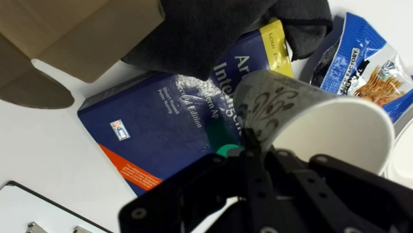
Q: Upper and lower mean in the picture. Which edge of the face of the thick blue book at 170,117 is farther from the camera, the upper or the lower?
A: The lower edge
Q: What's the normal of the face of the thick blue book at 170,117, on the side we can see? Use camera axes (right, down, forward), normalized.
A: x=0.16, y=0.41, z=-0.90
